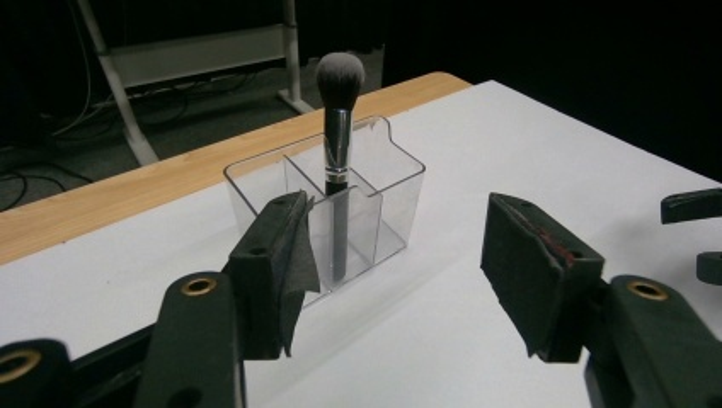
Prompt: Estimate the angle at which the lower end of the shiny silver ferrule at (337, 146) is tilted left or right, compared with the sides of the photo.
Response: left by 2 degrees

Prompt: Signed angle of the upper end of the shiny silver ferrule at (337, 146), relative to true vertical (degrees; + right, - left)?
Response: 1

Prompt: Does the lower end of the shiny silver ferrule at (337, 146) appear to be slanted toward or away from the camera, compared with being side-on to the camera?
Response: away from the camera

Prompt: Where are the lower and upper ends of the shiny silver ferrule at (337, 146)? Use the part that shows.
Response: (336, 182) and (338, 109)

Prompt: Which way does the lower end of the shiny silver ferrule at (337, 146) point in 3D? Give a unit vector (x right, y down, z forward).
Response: x=-0.05, y=0.95, z=0.32

